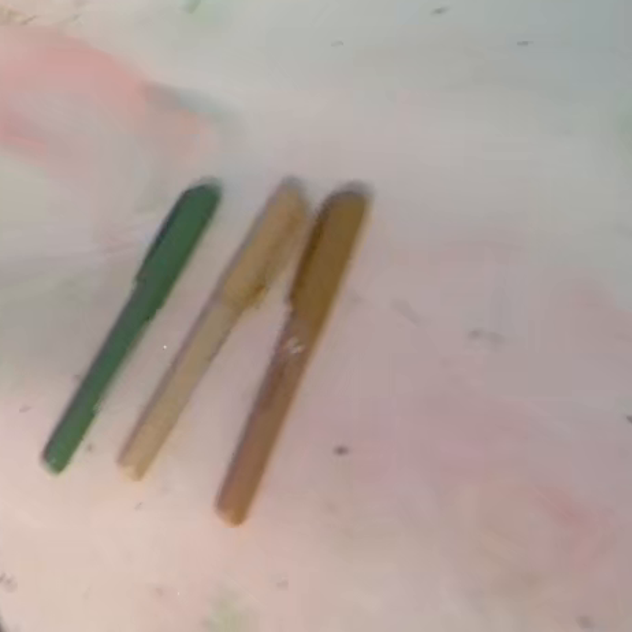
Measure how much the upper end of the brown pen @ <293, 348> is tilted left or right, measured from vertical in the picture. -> 21 deg right
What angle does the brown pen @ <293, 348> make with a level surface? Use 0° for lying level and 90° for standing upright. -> 3 deg
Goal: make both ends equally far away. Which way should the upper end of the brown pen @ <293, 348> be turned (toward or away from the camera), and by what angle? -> Turn it 13 deg toward the camera
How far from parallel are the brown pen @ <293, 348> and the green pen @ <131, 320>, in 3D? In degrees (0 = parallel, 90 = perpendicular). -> 5 deg
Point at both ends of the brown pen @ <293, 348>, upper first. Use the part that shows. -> <355, 184> and <228, 521>
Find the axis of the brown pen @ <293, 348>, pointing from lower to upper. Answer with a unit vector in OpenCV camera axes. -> x=0.41, y=-0.88, z=0.25
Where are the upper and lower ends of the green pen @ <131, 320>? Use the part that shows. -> <209, 179> and <49, 468>
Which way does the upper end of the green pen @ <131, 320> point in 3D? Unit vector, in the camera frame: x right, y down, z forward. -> x=0.48, y=-0.84, z=0.26
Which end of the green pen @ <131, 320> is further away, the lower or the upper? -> The upper end
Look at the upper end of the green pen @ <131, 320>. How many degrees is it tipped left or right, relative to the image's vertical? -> 29 deg right
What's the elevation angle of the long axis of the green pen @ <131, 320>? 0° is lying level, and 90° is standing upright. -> 1 deg
